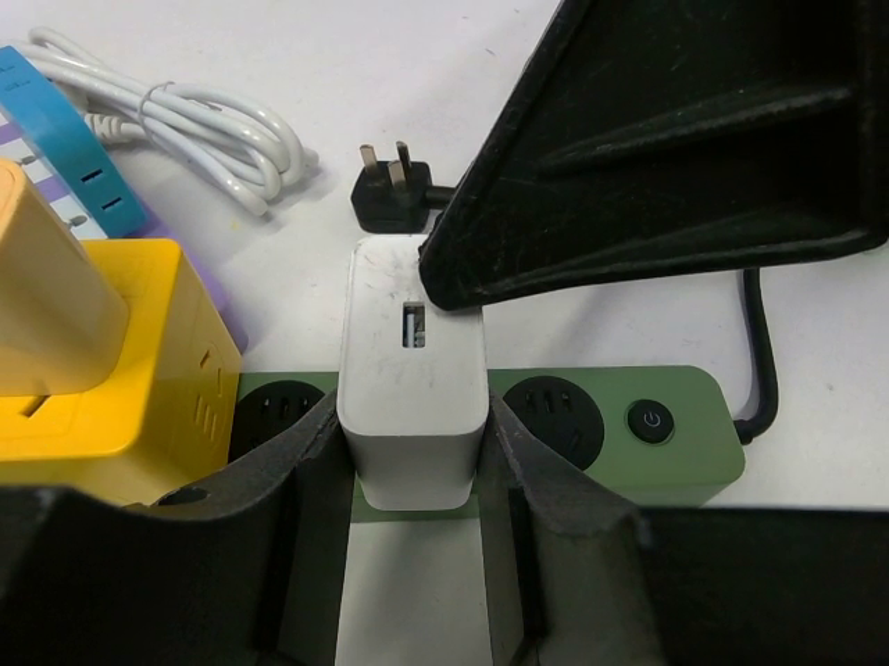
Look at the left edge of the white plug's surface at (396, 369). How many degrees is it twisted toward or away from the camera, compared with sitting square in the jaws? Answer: 2° toward
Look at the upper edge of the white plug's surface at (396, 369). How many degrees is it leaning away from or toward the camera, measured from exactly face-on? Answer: 30° away
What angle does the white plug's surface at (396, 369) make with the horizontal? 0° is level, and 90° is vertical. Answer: 1°
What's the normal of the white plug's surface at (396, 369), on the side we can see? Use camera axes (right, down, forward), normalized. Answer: (0.04, -0.56, -0.83)
